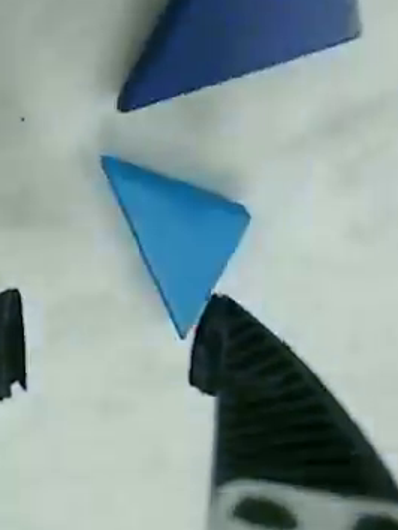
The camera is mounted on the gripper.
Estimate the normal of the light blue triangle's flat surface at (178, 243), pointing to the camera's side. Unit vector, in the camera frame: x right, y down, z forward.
x=0.24, y=0.43, z=-0.87
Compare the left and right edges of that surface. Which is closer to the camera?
left
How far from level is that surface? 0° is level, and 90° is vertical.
4 degrees
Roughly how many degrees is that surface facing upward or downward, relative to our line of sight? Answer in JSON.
{"direction": "down", "degrees": 24}
